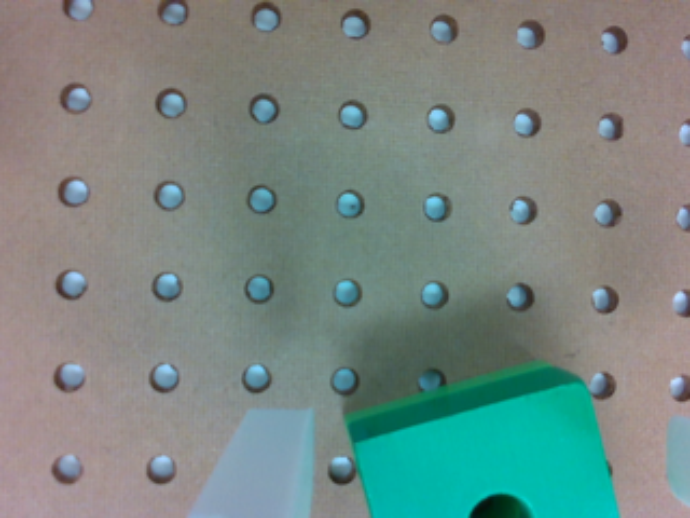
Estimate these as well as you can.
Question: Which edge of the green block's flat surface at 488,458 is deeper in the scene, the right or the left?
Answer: right

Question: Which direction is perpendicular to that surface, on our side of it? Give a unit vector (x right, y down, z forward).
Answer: (0.07, 0.01, -1.00)

